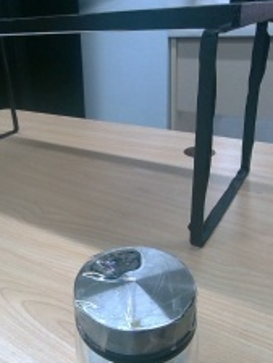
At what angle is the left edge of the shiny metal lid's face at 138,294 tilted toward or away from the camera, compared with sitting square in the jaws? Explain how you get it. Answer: Normal (right, down, forward): x=-0.02, y=-0.88, z=-0.47
Line between the fingertips: x=0.99, y=0.00, z=0.11
Result: Away by 4°.
